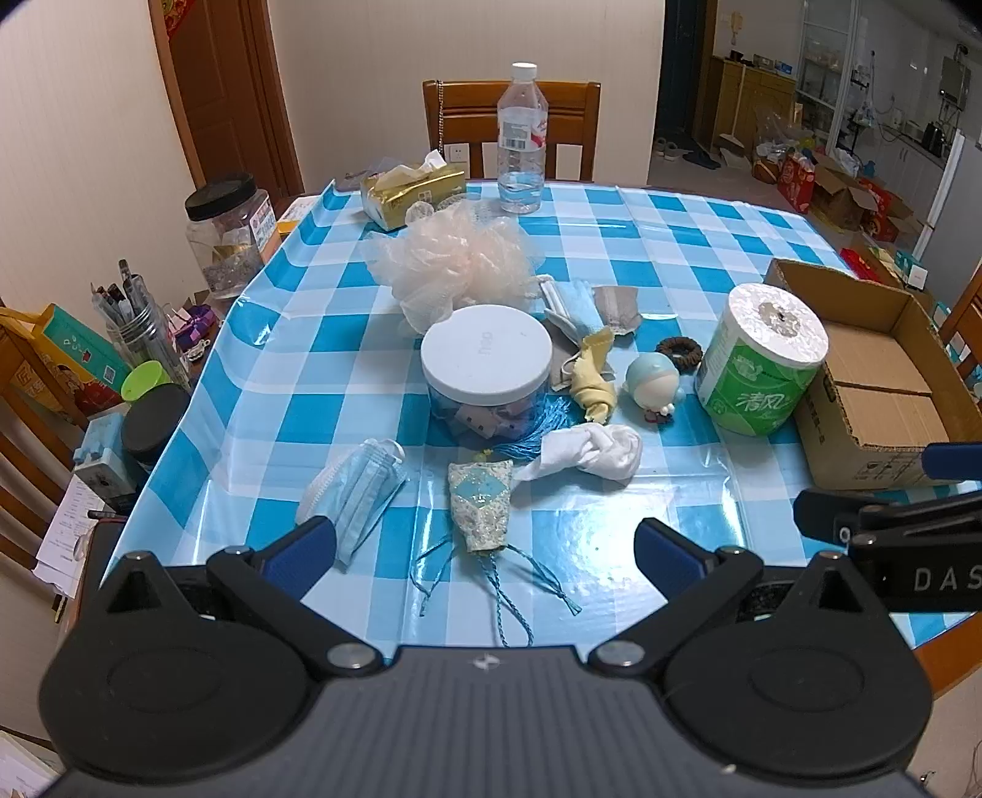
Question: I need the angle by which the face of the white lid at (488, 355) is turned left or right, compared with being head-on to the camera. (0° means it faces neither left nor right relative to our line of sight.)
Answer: Left by 1°

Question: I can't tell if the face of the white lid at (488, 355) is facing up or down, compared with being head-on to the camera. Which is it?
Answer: Up

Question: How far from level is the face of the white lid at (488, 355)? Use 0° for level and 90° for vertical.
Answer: 1°

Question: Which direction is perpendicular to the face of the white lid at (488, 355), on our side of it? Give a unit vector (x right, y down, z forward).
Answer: x=-0.01, y=-0.64, z=-0.77

